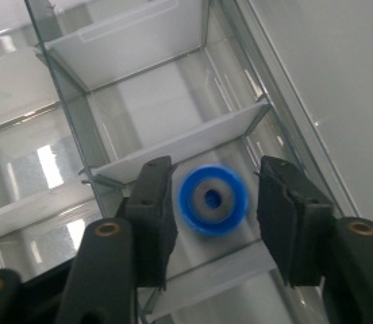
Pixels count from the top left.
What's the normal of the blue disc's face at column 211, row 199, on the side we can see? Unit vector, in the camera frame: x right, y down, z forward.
[0.03, 0.07, -1.00]

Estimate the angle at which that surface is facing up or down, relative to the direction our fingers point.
13 degrees up

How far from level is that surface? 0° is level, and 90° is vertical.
13 degrees

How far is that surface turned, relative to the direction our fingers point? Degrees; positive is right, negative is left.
2

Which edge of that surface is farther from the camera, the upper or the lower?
The lower edge

